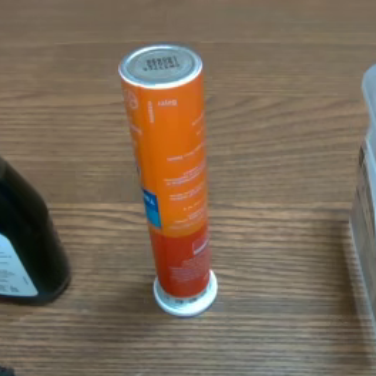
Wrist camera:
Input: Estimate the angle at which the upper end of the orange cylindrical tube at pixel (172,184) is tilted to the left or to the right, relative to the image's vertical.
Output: 7° left
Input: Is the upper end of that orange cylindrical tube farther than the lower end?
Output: No
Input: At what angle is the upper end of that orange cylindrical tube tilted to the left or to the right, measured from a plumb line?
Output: 0°
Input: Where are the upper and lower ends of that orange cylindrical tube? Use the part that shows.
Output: (155,45) and (188,316)
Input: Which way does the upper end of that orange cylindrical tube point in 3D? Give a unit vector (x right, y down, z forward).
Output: x=-0.06, y=-0.72, z=-0.69
